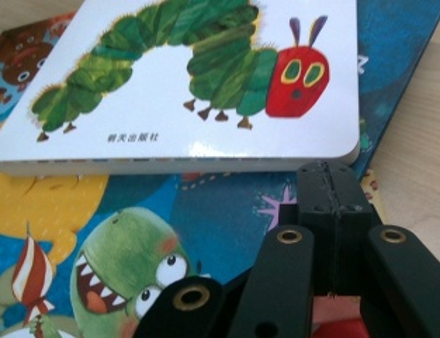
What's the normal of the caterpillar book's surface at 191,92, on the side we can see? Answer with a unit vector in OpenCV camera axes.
[-0.37, -0.48, -0.80]
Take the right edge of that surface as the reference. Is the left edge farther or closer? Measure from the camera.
Farther.
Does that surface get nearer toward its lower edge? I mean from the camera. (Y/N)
Y
